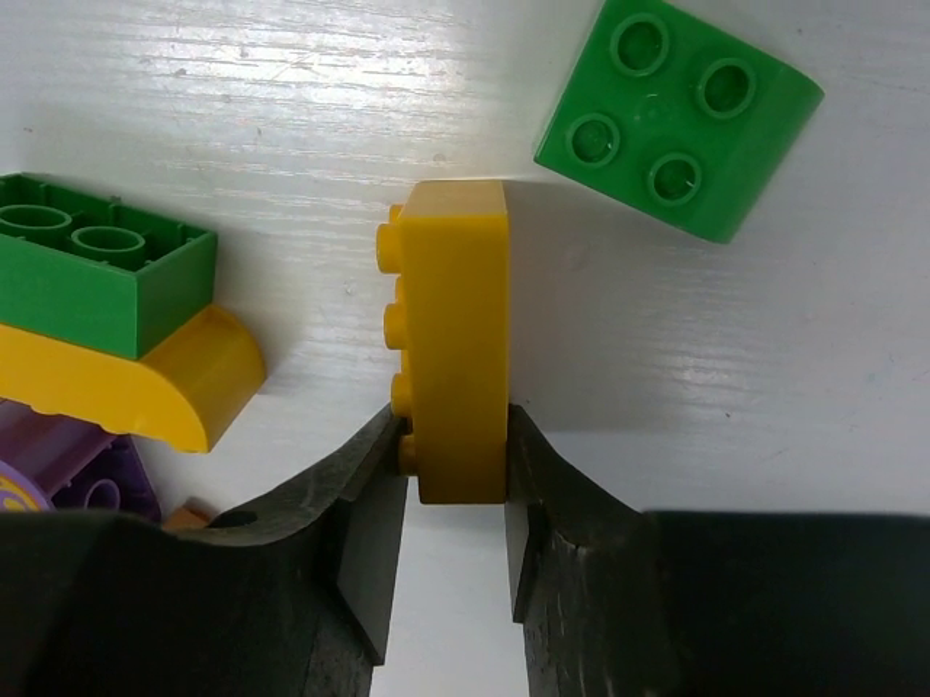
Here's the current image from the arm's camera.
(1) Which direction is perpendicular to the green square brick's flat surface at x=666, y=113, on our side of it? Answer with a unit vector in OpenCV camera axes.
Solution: (-0.10, 0.49, -0.87)
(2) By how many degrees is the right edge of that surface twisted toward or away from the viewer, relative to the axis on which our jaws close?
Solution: toward by 4 degrees
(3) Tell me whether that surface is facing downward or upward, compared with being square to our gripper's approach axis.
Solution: up
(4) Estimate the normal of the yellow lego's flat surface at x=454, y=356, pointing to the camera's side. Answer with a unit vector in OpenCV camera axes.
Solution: (-0.02, 0.51, -0.86)
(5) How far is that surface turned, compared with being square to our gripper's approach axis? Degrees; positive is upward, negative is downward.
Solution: 20
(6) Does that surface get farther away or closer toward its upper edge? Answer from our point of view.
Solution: closer
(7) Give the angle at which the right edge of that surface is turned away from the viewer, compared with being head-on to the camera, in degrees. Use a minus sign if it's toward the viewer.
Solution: -3
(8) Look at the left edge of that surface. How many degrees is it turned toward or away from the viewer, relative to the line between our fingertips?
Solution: 0 degrees
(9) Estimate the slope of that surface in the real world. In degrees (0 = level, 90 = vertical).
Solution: 5 degrees
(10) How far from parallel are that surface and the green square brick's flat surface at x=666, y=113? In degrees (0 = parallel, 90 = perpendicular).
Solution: 4 degrees
